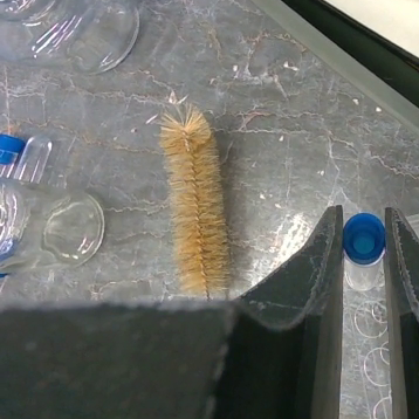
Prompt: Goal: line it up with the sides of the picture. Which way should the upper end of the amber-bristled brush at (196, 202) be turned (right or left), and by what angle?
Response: Turn it right by 6 degrees.

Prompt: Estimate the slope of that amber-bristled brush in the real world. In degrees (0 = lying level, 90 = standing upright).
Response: 6 degrees.

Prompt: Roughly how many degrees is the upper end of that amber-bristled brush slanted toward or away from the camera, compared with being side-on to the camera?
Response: Away by 5 degrees.

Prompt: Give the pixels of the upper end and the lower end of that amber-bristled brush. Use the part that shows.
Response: (186, 106) and (206, 300)

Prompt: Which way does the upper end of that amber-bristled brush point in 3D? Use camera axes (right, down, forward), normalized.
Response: (-0.12, -0.99, 0.07)

